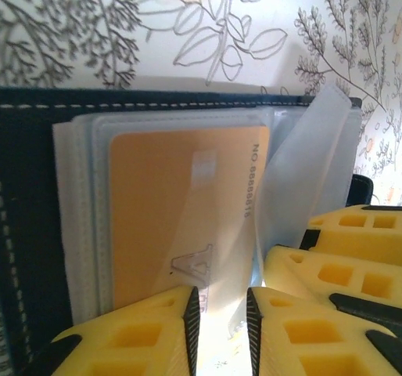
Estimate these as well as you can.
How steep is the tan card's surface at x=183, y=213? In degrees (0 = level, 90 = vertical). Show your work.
Normal (right, down, forward): (0.64, 0.28, -0.72)
Up: (0.66, 0.27, -0.70)
Result: 1°

